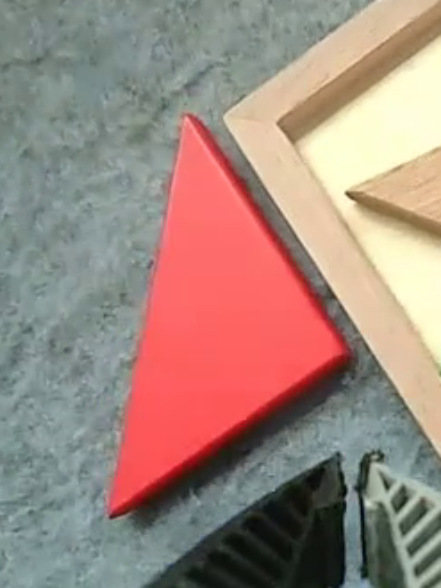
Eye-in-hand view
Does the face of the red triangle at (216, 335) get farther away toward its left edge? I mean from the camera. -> Yep.
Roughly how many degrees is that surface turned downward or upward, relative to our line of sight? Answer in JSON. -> {"direction": "up", "degrees": 6}
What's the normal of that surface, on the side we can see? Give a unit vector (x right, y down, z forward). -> [-0.38, -0.14, -0.91]
